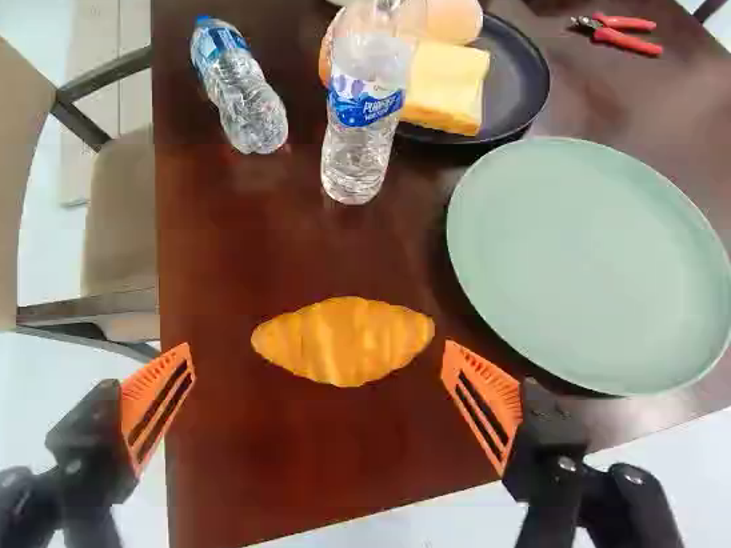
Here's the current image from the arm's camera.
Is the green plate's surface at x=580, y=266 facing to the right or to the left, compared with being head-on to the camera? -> Right
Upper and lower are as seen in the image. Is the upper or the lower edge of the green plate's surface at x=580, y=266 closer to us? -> Lower
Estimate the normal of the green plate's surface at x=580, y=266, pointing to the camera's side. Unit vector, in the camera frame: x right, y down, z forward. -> x=0.13, y=-0.39, z=-0.91
